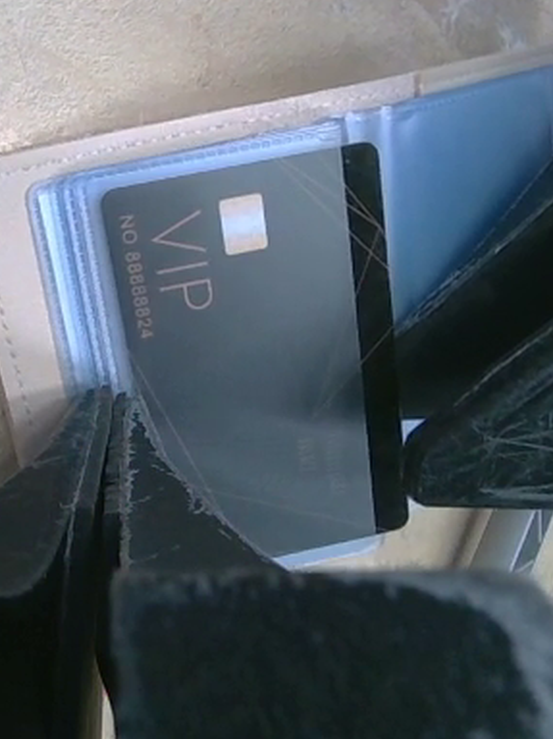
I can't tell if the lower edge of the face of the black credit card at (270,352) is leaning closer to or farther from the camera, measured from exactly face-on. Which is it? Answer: Farther
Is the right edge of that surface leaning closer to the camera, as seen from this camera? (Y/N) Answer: N
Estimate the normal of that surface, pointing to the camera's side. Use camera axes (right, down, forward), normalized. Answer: [0.32, 0.29, -0.90]
